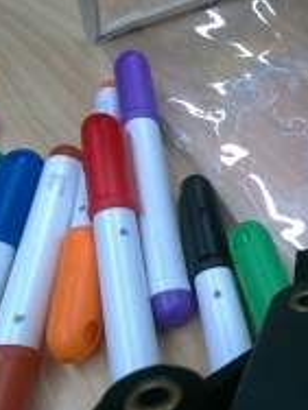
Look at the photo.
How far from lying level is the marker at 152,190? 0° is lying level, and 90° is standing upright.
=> 4 deg.
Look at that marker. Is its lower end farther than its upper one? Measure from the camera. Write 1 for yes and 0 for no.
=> 0
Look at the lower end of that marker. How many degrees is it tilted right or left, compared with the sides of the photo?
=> 10 deg right.
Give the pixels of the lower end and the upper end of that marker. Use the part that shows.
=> 175,326 and 128,51
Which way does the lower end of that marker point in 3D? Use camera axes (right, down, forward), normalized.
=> (0.14, 0.82, -0.56)
